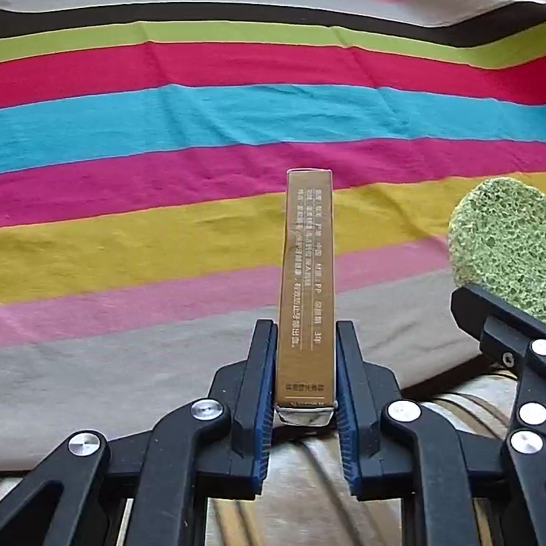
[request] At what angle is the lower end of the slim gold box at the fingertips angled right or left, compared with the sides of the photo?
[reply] Left by 3 degrees
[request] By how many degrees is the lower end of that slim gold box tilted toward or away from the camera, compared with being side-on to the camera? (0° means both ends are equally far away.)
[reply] Toward by 25 degrees
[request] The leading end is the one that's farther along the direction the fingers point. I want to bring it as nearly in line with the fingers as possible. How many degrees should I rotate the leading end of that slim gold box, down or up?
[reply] Turn it down by 42 degrees
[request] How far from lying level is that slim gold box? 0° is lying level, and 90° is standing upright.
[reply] 3 degrees
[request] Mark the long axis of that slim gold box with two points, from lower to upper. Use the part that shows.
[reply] 303,426 and 314,168
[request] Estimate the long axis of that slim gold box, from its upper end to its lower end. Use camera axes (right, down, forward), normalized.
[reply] x=-0.08, y=0.89, z=-0.44
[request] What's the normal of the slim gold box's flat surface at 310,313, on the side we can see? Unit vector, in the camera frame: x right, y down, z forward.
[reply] x=-0.05, y=-0.45, z=-0.89
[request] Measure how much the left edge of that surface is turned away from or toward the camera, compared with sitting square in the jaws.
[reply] 0 degrees
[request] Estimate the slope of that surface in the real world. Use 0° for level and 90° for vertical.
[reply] 15 degrees
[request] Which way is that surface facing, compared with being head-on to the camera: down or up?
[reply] Up
